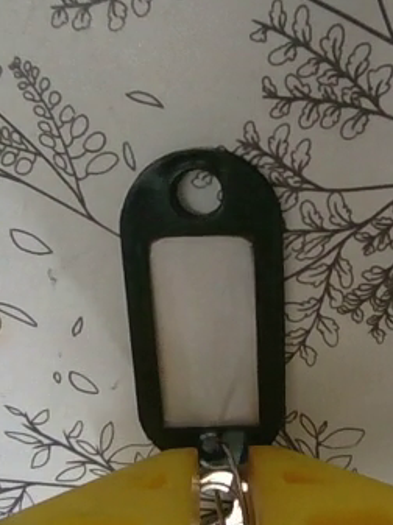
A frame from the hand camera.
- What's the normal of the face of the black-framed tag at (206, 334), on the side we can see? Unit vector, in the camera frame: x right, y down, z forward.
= [-0.15, 0.30, -0.94]
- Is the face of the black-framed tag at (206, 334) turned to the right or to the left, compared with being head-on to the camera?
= left
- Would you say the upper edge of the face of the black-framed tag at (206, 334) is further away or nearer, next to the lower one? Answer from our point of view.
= nearer
